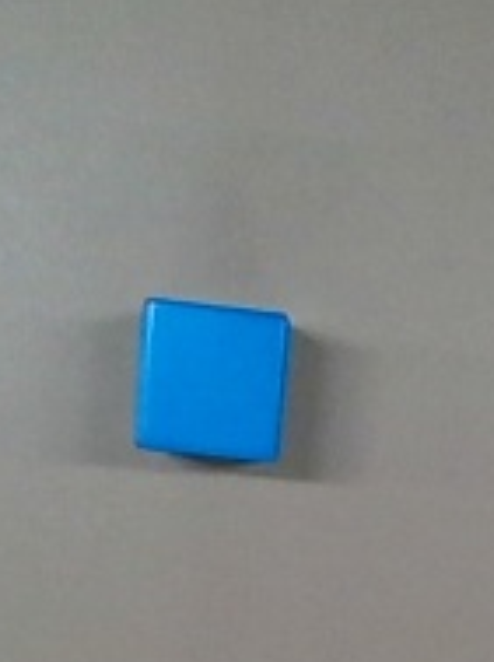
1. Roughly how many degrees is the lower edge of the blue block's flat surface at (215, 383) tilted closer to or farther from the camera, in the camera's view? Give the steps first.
Normal (right, down, forward): [0.00, -0.05, -1.00]
Result: 1° closer
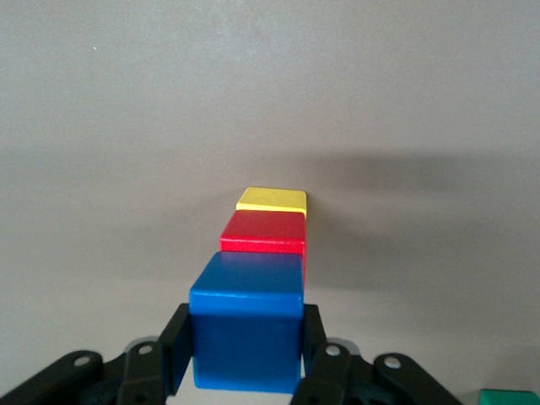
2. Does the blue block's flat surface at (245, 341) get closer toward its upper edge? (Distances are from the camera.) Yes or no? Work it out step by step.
Normal (right, down, forward): [-0.05, 0.14, -0.99]
Result: yes
